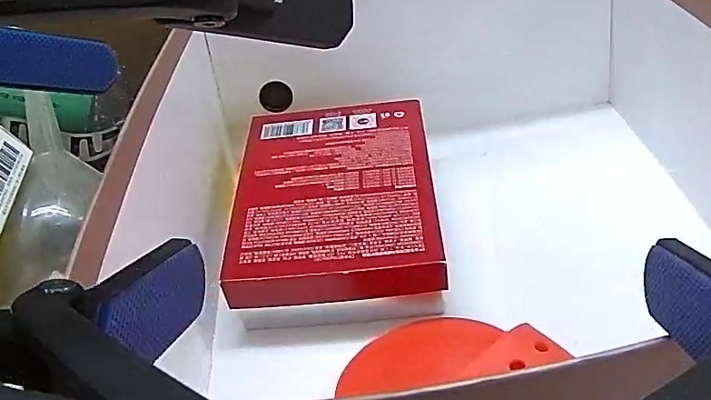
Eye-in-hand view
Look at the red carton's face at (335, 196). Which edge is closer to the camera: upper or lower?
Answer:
lower
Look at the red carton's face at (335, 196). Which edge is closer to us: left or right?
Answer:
right
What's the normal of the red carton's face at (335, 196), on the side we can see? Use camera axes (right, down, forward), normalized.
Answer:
(-0.13, -0.76, -0.63)
